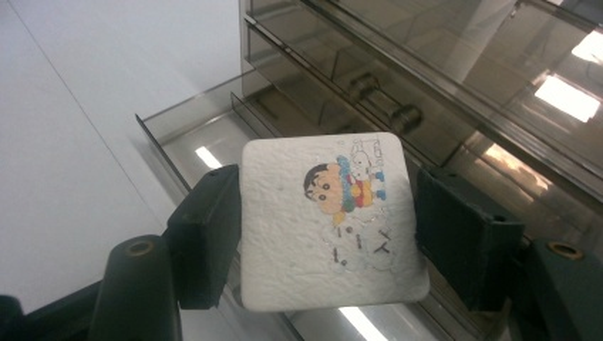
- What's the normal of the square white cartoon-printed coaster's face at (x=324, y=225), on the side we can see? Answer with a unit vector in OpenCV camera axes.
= (-0.04, -0.37, -0.93)
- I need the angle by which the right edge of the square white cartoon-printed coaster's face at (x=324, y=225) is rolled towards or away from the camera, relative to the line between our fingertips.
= Towards by 3 deg.
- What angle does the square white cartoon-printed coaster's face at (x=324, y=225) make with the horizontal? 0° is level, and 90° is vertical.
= 15 deg.
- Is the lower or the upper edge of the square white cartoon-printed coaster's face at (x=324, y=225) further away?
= Upper.
